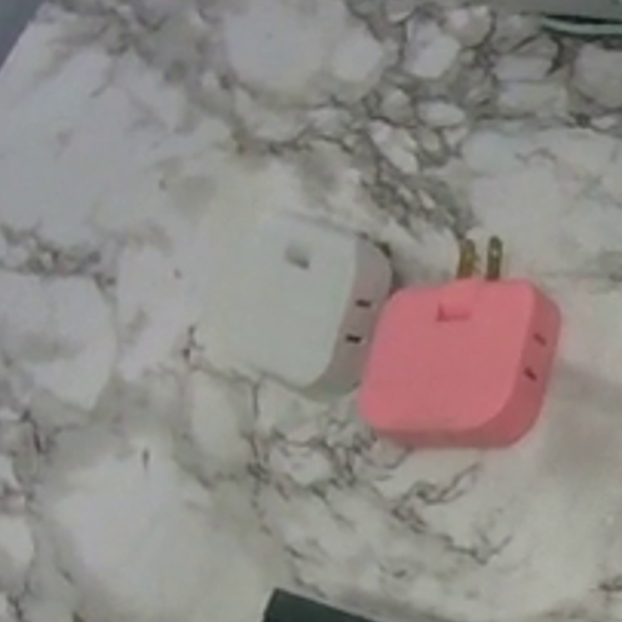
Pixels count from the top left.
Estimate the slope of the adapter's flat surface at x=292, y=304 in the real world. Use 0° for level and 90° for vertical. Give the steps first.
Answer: Normal (right, down, forward): [-0.75, -0.24, -0.62]
Up: [-0.67, -0.44, -0.59]
Result: 13 deg
